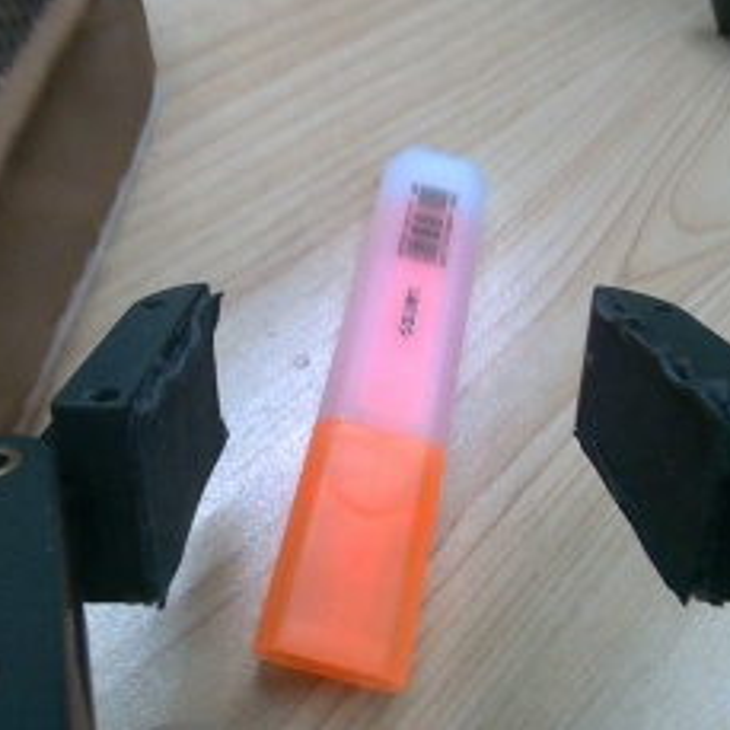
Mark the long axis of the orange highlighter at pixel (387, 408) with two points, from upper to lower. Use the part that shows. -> (439, 151) and (333, 678)
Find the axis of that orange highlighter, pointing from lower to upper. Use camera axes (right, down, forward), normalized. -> [0.19, -0.83, 0.53]
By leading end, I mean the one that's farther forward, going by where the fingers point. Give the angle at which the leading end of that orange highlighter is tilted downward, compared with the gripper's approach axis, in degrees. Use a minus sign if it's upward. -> -39
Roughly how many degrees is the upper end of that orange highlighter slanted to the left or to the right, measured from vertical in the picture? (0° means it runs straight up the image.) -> to the right by 11°
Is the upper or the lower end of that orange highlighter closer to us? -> the lower end
